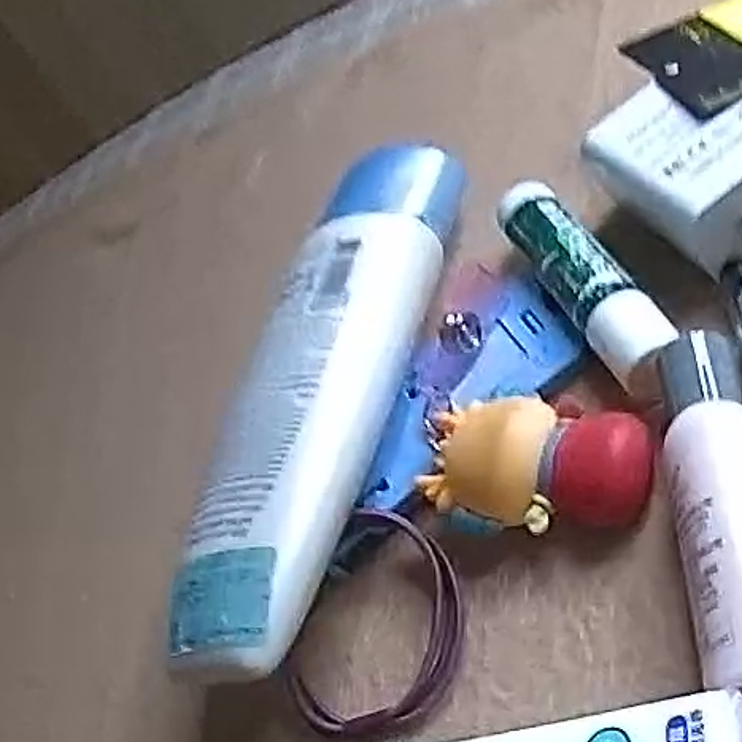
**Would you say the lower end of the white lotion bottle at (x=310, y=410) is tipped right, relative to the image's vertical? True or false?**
false

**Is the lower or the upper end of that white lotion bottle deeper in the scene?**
the upper end

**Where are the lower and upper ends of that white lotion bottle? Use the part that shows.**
(x=214, y=686) and (x=428, y=144)

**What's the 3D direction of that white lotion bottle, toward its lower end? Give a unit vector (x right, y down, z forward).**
[-0.30, 0.81, -0.51]

